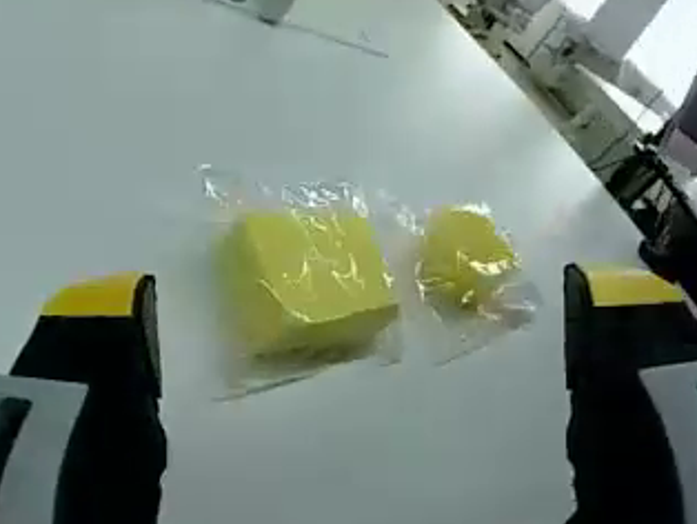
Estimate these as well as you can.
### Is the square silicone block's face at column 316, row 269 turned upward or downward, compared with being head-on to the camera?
up

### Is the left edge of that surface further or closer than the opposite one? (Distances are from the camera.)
closer

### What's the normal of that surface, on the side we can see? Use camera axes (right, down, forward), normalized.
(0.53, -0.53, -0.66)

